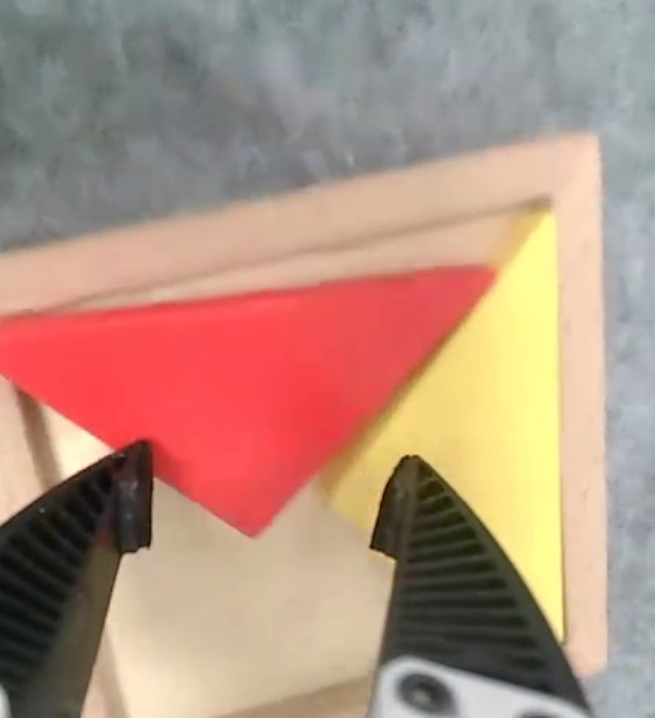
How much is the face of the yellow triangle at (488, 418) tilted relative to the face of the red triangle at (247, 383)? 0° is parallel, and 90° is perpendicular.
1 degree.

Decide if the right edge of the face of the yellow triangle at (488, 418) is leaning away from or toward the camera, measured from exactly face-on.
Away.

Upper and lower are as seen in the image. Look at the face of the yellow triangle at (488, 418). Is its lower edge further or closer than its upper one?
Further.

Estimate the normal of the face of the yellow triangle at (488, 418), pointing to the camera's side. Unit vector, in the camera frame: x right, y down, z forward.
(0.34, 0.27, -0.90)

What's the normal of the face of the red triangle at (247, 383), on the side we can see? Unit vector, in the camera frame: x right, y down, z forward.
(0.33, 0.28, -0.90)

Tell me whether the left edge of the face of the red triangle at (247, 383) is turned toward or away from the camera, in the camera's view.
Toward.

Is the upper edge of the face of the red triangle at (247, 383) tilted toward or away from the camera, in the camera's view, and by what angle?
Toward by 19 degrees.

